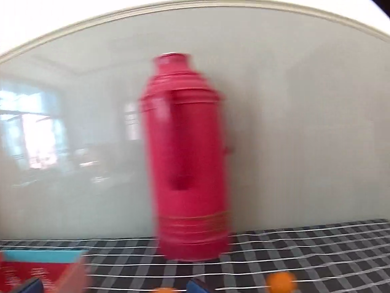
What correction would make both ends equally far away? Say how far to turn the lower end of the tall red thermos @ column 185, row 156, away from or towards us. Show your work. Ends: lower column 192, row 261; upper column 169, row 53
Axis, upper to lower (right, down, forward): x=0.09, y=0.99, z=0.04
Result: turn it towards us by 5 deg
